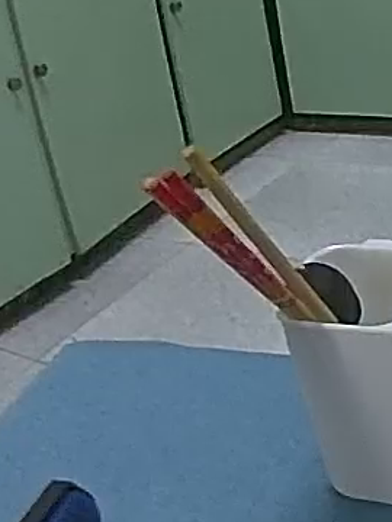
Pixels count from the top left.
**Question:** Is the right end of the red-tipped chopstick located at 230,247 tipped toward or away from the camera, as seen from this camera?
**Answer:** Away

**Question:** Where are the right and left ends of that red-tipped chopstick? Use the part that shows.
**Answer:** 309,323 and 151,171

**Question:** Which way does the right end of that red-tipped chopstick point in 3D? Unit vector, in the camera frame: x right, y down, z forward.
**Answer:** x=0.66, y=0.60, z=0.46

